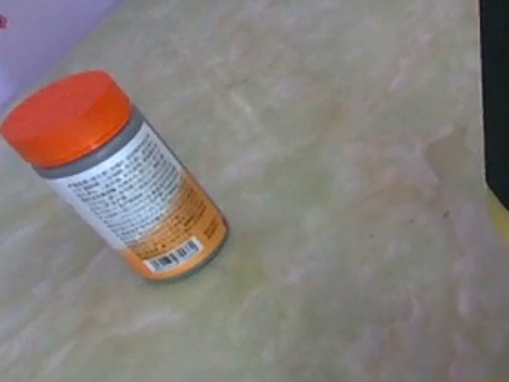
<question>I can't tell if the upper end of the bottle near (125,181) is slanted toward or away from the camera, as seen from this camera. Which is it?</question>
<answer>toward</answer>
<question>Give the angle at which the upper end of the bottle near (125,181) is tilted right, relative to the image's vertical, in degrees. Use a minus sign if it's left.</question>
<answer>-40</answer>
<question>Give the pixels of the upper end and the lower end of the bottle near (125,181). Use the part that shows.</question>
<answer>(46,86) and (198,269)</answer>
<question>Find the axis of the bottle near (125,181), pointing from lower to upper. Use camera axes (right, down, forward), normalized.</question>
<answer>x=-0.46, y=-0.73, z=-0.51</answer>
